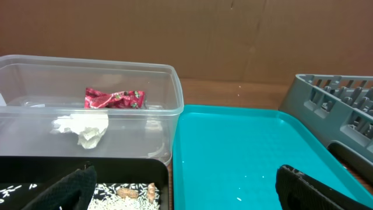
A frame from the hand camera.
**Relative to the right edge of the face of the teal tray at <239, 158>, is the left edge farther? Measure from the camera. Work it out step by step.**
Normal (right, down, forward): x=0.13, y=-0.85, z=-0.51
Result: No.

